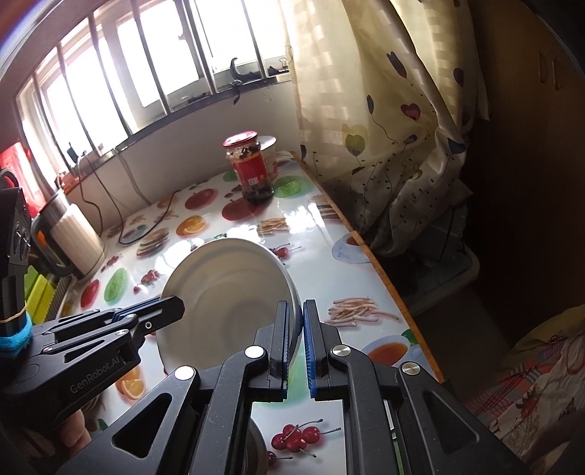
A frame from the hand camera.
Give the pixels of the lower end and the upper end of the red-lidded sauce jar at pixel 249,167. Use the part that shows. 261,201 and 238,134
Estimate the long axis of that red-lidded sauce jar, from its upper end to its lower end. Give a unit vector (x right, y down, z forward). [0.21, 0.72, 0.66]
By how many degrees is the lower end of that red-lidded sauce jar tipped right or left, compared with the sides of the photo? 20 degrees right.
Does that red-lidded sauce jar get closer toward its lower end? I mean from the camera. No.
